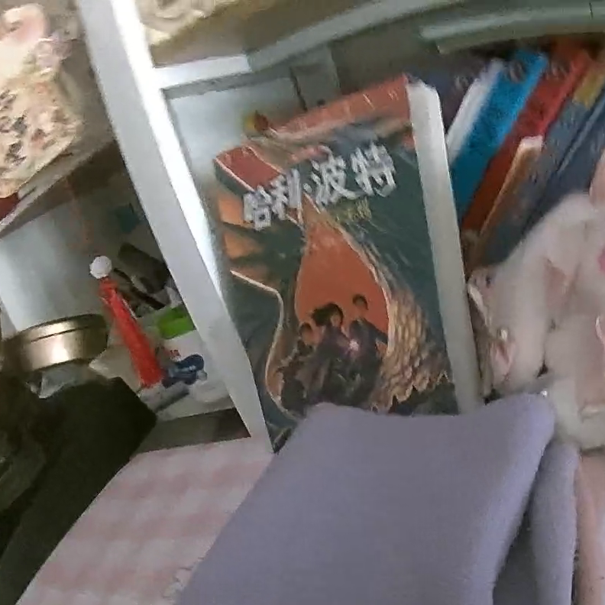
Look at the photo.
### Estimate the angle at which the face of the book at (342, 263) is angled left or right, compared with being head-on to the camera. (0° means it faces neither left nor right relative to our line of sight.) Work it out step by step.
Normal (right, down, forward): x=-0.68, y=0.18, z=-0.71
Result: Left by 40 deg

